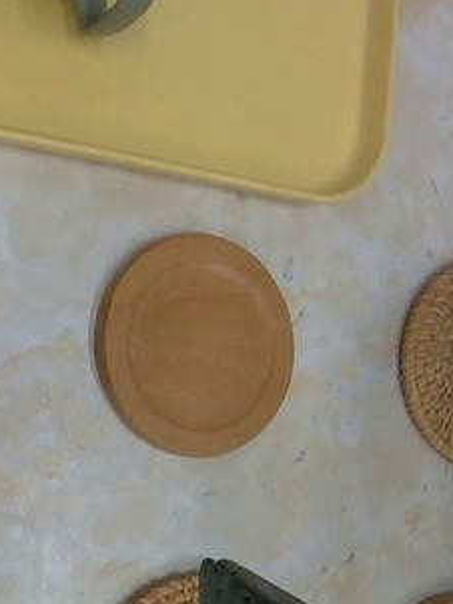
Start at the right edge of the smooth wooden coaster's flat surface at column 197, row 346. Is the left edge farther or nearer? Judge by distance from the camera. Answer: nearer
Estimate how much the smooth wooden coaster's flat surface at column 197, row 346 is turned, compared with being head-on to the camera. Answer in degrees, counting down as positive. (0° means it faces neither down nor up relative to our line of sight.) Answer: -7
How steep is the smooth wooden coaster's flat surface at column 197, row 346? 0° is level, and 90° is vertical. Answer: 0°
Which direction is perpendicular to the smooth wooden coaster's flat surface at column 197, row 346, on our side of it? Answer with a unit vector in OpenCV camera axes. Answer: x=0.57, y=-0.15, z=-0.81
